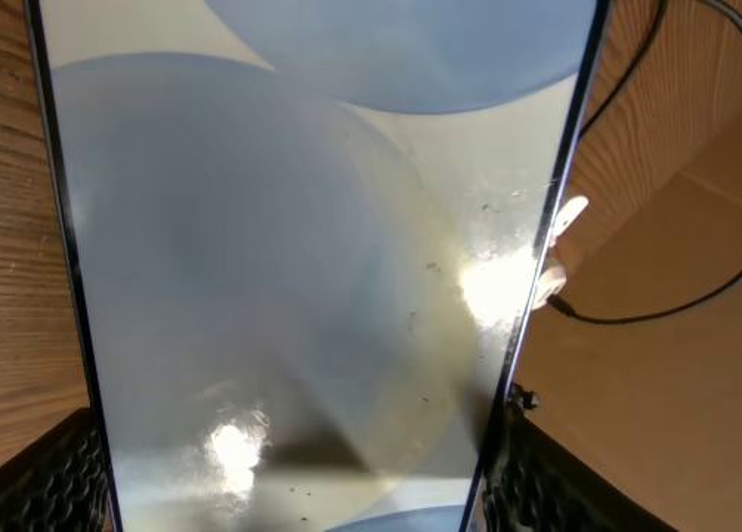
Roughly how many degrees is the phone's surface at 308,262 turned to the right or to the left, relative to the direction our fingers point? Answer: Left by 1°.
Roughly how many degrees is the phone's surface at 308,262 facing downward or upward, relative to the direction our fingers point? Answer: Up by 3°.
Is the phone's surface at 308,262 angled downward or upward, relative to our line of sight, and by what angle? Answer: Down by 23°.
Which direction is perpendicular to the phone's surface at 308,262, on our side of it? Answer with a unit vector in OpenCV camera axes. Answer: x=0.15, y=0.39, z=-0.91
